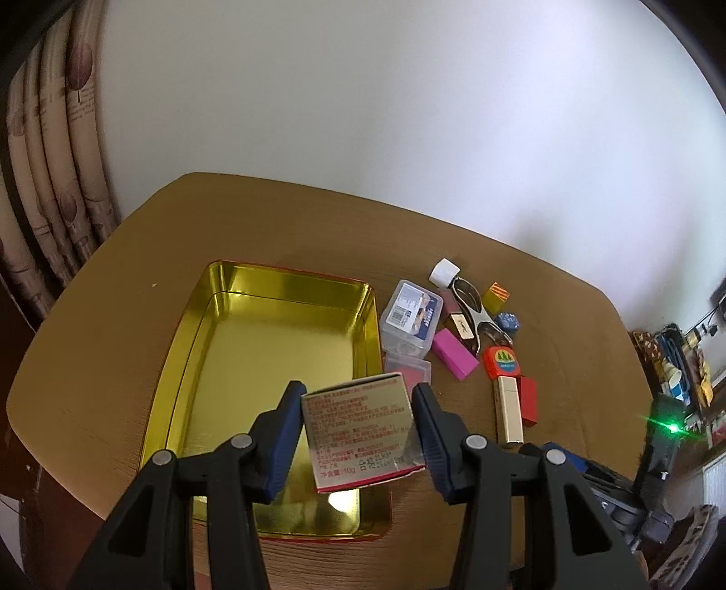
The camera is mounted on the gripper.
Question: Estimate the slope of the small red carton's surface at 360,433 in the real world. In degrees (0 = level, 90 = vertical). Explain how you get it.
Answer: Normal (right, down, forward): [-0.03, -0.65, -0.76]
Up: [0.22, -0.68, -0.70]
Result: 14 degrees

